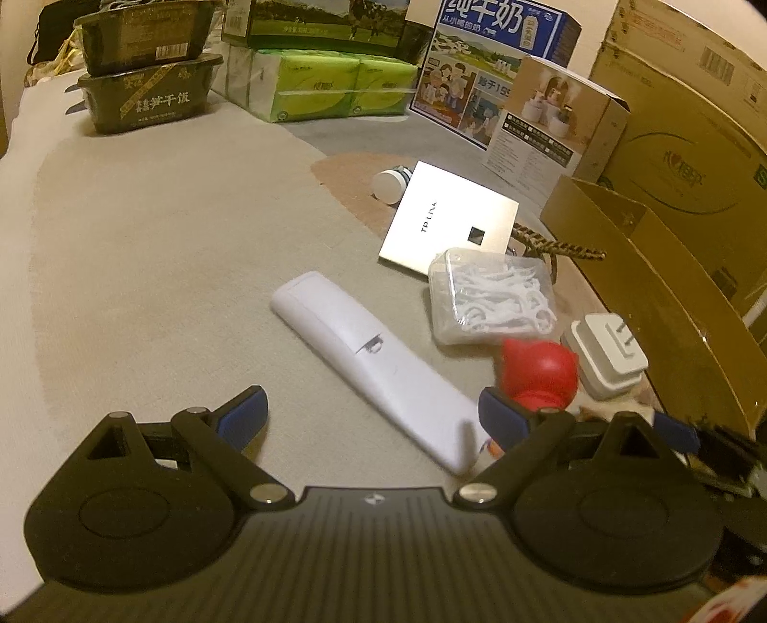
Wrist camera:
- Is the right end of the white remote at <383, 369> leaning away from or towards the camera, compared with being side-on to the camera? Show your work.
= Ends: right <482, 455>; left <286, 280>
Axis, left to right (right, down, forward): [0.74, 0.63, -0.25]
Result: Towards.
